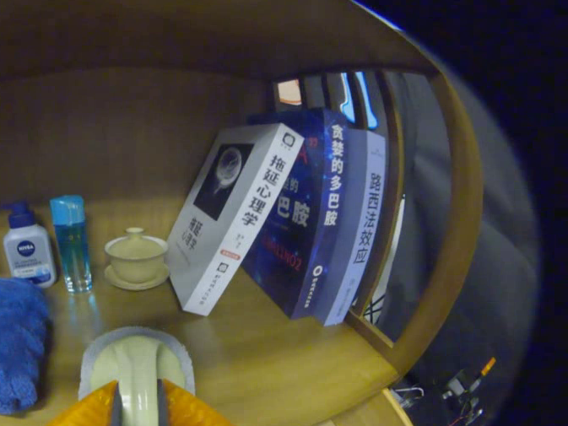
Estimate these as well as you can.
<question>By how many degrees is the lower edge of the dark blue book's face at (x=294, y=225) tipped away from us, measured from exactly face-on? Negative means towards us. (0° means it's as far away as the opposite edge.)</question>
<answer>1</answer>
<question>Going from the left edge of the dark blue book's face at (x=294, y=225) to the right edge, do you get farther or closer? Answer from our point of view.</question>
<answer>Closer.</answer>
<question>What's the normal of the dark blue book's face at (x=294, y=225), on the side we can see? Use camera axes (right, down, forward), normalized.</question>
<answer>[-0.80, -0.01, -0.60]</answer>
